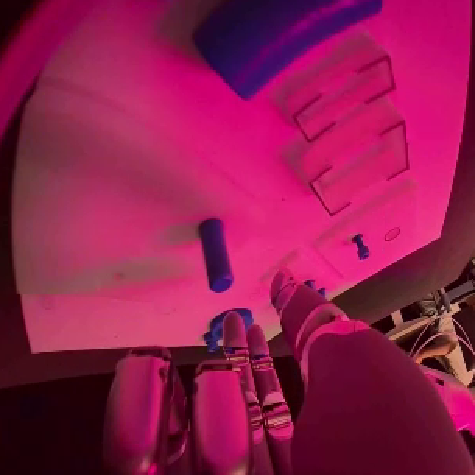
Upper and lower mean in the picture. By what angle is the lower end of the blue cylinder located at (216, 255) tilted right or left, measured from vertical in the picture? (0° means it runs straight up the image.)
right by 12°
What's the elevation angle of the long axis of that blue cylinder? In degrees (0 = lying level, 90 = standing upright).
86°
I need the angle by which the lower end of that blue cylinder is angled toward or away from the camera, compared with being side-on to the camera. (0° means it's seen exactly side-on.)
toward by 40°
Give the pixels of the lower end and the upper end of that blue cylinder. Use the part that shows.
(224, 290) and (209, 218)
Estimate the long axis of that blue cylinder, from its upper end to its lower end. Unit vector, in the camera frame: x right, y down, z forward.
(0.24, 0.71, -0.66)
